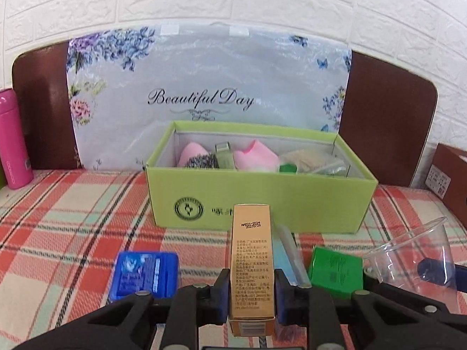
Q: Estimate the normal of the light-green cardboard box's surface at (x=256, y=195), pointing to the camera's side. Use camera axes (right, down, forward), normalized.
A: [0.00, 0.52, -0.85]
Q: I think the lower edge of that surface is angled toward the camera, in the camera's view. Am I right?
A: no
